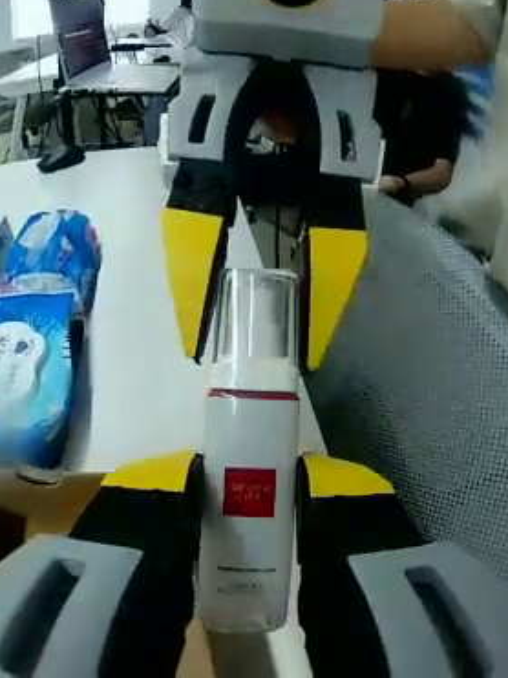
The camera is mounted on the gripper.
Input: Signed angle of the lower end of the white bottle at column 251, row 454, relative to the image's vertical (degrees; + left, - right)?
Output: 3
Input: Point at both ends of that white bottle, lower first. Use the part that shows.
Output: column 240, row 633 and column 262, row 270
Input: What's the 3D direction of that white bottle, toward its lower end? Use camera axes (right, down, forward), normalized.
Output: [-0.05, 0.97, -0.24]
